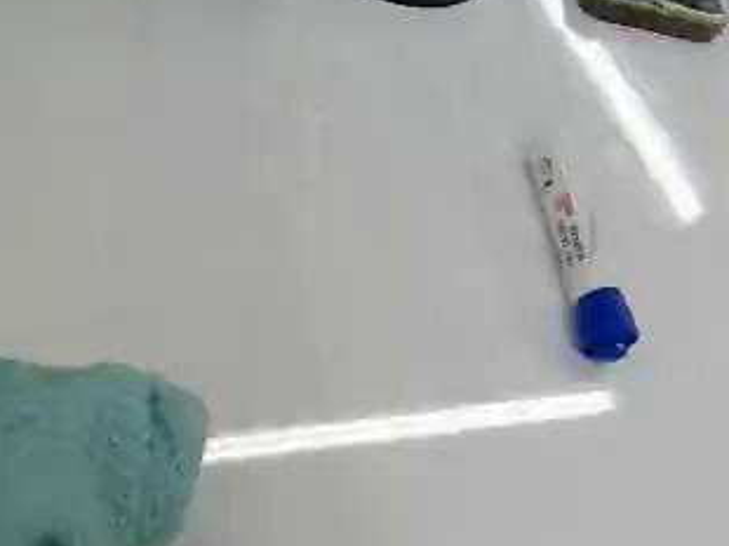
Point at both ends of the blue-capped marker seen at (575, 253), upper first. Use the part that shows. (534, 144) and (613, 361)
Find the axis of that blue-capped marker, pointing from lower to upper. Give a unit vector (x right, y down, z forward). (-0.20, -0.73, 0.65)
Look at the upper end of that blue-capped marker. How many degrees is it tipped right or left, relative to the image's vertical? Left by 20 degrees.
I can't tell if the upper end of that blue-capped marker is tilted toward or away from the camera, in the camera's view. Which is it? Away.
